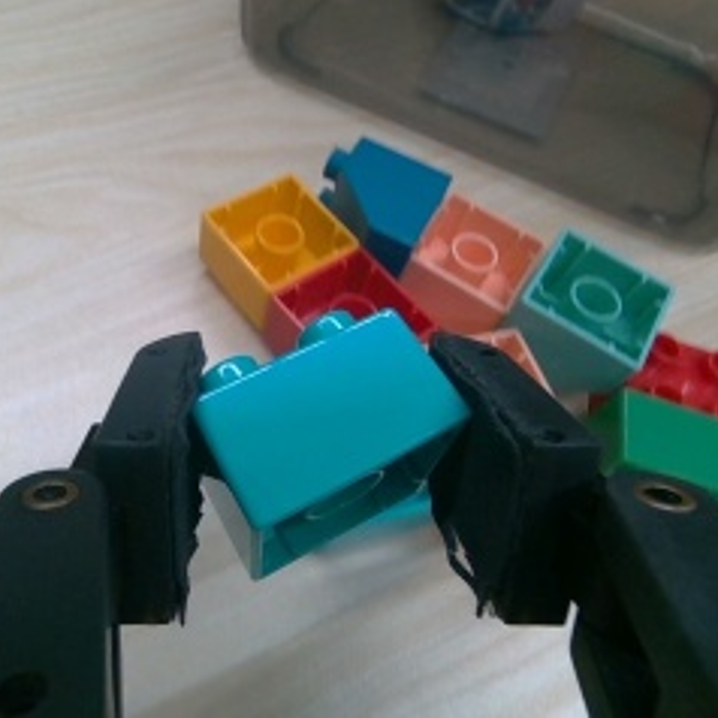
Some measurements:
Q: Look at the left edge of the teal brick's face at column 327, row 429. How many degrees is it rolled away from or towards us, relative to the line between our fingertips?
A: Away by 1°
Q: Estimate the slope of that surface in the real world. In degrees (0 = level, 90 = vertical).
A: 9°
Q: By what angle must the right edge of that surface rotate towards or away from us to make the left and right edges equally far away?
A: Turn it towards us by 5°
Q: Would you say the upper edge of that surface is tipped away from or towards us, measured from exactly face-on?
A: Away
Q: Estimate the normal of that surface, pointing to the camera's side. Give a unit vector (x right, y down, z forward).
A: (0.12, -0.43, -0.89)
